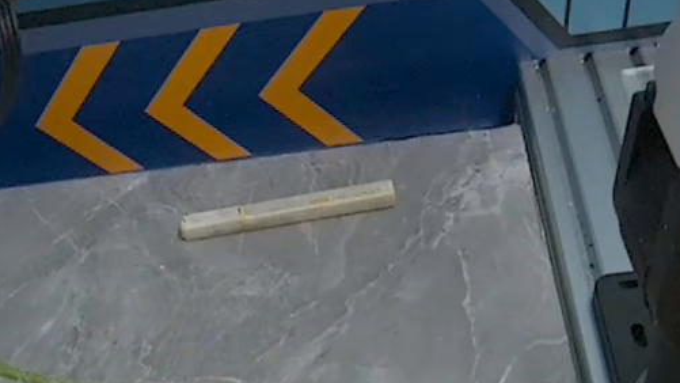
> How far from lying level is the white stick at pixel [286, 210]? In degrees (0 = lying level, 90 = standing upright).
0 degrees.
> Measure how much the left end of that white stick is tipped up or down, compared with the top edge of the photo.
Down by 10 degrees.
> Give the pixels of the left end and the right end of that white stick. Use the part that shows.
[179, 229] and [395, 192]
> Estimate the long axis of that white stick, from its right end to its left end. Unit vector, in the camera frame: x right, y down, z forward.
[-0.99, 0.14, -0.03]
